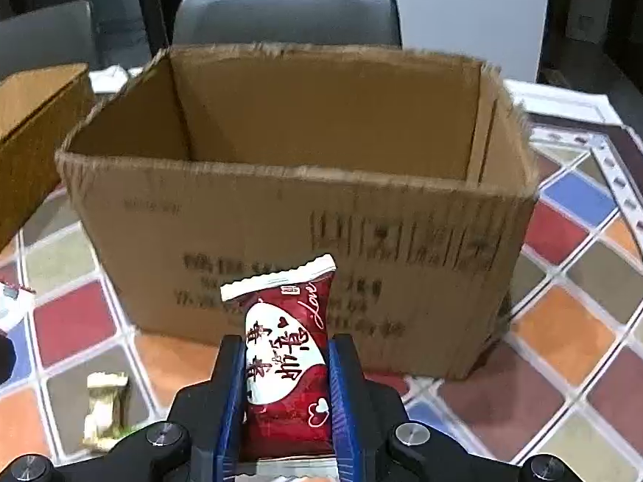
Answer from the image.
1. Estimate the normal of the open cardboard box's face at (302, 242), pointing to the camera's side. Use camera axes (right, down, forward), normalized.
(-0.19, 0.70, -0.69)
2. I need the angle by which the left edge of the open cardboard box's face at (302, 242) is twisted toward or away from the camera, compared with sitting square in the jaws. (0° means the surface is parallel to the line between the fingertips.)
away by 14°
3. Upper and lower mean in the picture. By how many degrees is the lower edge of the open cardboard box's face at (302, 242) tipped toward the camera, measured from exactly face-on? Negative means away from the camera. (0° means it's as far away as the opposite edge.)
-46
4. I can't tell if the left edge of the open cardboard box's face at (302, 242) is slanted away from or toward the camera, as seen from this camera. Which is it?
away
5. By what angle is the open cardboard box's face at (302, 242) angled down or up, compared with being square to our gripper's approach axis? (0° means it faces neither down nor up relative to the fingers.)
down by 29°
